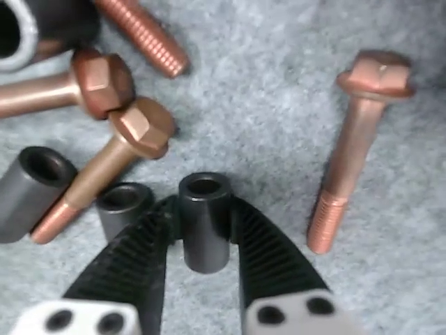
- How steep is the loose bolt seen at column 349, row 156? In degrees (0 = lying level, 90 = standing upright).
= 5°
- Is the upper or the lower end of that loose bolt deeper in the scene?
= lower
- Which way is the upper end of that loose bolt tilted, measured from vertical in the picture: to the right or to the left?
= right
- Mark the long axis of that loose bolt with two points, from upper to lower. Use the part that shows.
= column 389, row 51 and column 313, row 251
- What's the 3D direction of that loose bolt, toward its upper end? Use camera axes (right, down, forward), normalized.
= (0.11, -0.84, -0.54)
